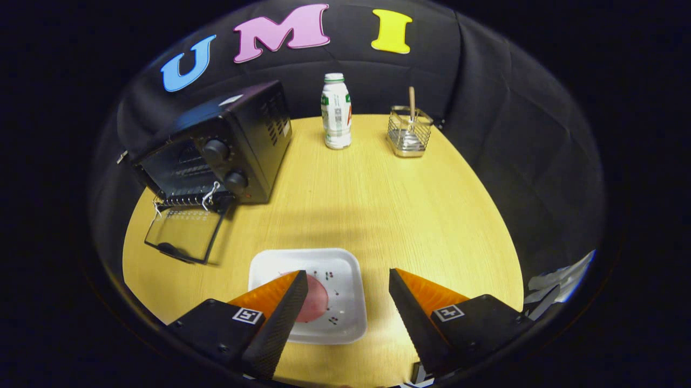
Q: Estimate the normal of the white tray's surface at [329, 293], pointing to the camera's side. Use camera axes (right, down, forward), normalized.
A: [-0.06, -0.64, -0.77]
